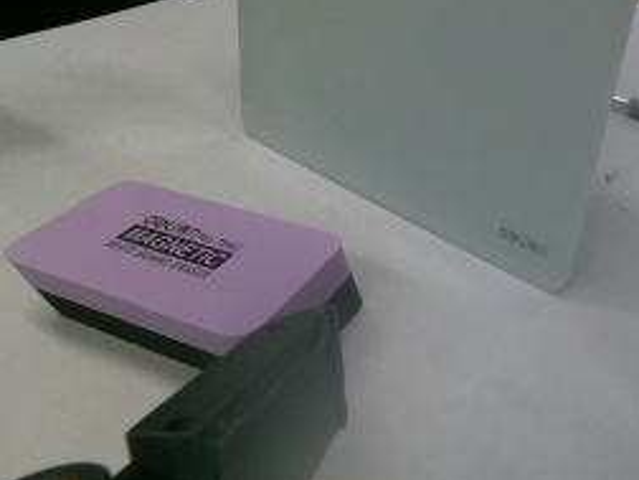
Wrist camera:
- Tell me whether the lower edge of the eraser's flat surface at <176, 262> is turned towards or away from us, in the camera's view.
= Towards.
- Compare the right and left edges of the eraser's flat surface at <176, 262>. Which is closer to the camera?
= Right.
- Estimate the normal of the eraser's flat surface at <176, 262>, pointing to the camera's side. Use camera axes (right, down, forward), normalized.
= x=-0.28, y=-0.77, z=-0.57
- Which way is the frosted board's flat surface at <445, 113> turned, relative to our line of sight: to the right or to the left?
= Left.
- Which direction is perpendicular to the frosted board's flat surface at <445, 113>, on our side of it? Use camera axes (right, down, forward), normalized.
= x=-0.83, y=0.21, z=-0.52
